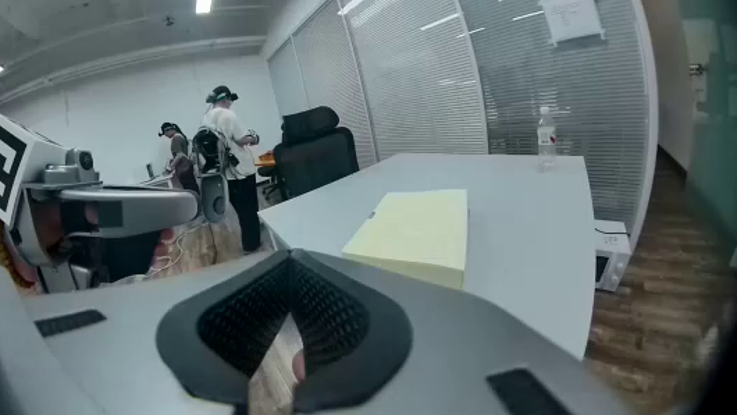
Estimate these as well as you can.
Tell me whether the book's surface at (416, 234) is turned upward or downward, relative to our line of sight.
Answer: Upward
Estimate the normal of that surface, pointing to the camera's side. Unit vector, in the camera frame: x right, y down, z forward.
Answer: x=-0.14, y=-0.89, z=-0.44
